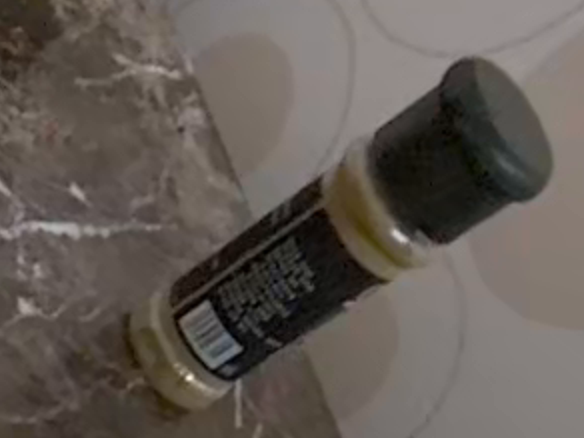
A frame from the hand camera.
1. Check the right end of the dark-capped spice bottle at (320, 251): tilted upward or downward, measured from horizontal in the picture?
Upward.
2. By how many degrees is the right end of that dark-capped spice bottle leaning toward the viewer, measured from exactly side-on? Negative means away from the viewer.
22
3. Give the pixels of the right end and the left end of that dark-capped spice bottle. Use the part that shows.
(530, 105) and (141, 375)
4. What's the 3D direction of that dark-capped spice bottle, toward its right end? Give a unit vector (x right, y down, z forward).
x=0.76, y=-0.53, z=-0.38
